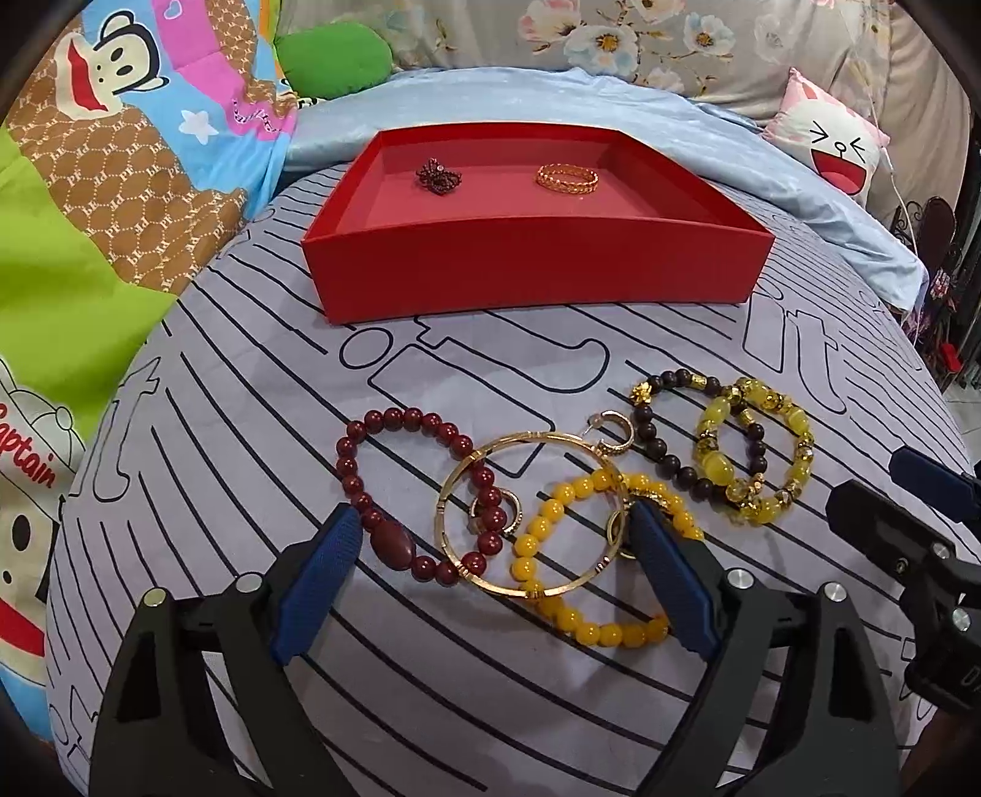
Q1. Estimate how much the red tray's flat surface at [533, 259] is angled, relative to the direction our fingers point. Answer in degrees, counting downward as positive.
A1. 39

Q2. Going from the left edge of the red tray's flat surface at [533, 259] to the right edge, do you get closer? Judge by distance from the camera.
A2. No.

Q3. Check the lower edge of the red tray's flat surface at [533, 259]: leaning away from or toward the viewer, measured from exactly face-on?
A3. Away from the viewer.

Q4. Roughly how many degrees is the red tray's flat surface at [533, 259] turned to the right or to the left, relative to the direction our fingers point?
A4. 9 degrees to the right.

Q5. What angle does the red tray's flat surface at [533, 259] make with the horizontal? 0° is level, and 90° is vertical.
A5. 89 degrees.

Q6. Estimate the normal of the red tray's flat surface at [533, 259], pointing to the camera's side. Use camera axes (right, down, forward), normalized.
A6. x=0.12, y=0.81, z=-0.58

